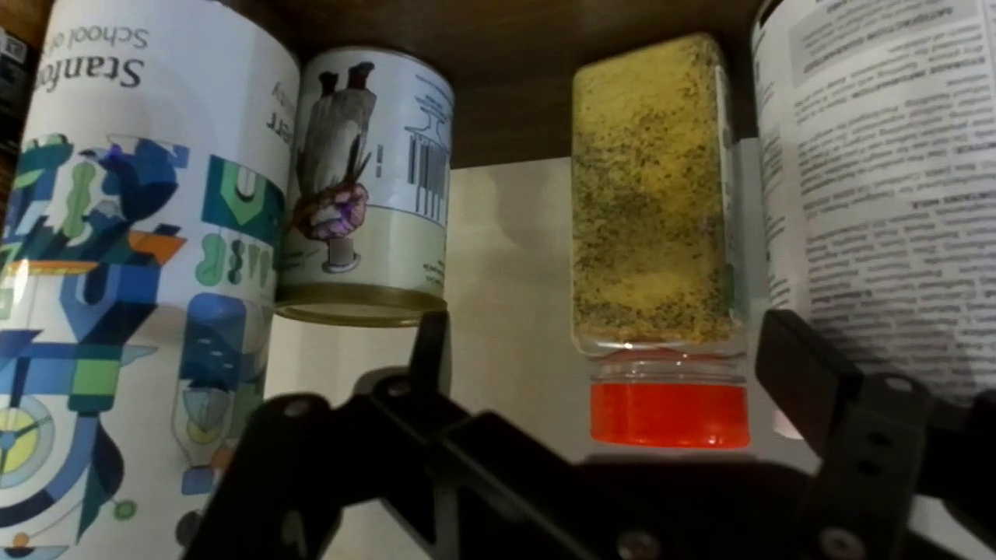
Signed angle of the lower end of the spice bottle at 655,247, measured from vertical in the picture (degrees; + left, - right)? -3
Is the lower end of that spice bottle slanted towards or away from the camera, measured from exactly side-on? Towards.
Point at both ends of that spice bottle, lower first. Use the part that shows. 665,446 and 645,43
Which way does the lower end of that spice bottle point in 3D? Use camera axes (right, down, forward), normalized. (-0.01, 0.98, -0.20)
